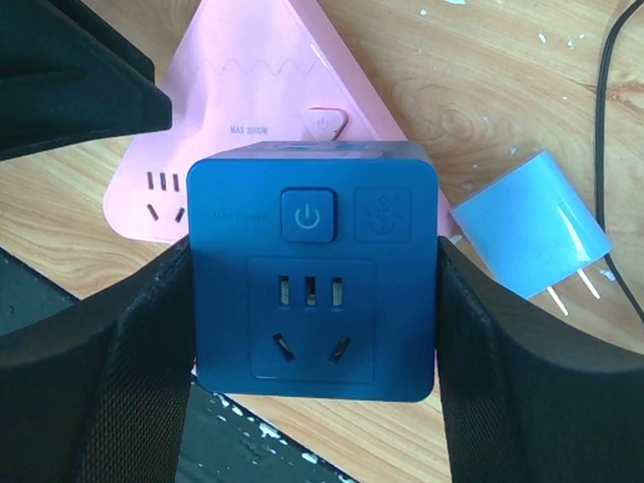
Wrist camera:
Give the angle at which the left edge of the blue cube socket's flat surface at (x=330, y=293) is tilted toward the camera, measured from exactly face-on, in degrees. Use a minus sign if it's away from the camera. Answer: -6
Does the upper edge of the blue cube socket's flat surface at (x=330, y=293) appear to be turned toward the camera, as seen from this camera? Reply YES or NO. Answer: YES
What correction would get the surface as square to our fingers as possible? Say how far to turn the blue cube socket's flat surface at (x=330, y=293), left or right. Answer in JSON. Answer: {"turn": "right", "degrees": 7}
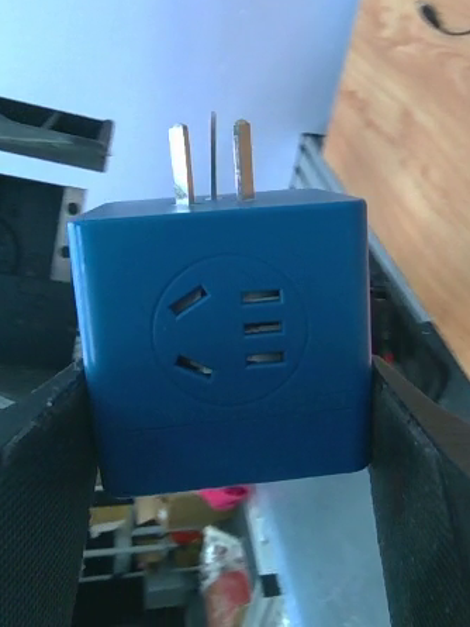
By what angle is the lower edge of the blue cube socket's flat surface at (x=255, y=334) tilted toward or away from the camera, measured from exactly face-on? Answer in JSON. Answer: {"direction": "away", "degrees": 15}
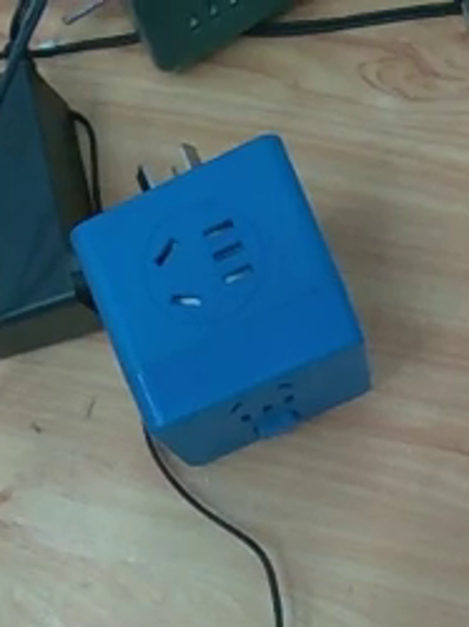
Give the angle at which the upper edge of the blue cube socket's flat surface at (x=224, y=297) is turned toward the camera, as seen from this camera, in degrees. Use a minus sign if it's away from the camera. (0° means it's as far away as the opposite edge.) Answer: -16
